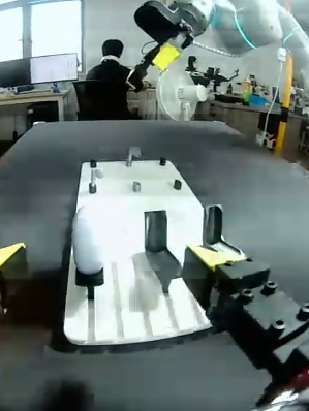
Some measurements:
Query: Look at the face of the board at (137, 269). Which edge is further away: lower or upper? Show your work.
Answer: Normal (right, down, forward): x=0.10, y=-0.82, z=-0.56
Result: Upper
